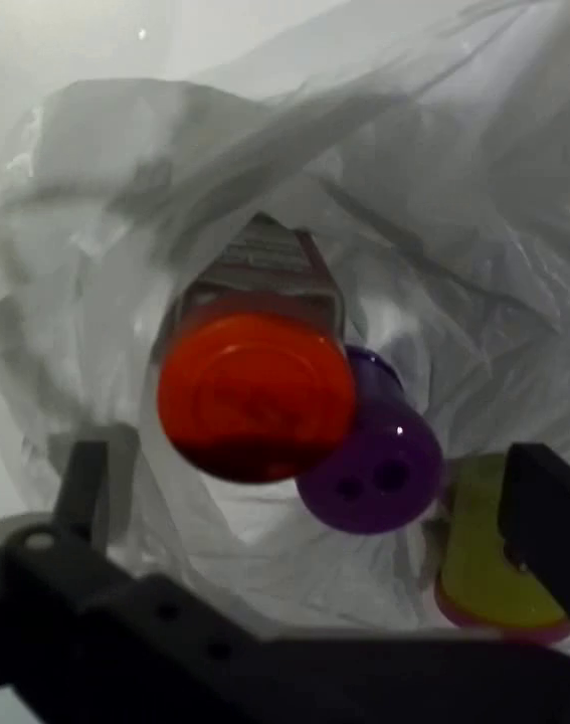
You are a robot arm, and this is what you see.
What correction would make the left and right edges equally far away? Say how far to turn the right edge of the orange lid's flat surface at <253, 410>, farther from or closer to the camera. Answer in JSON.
{"turn": "closer", "degrees": 3}
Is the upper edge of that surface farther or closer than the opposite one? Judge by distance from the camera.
Closer
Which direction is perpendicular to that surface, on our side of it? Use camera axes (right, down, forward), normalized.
[0.08, 0.36, -0.93]
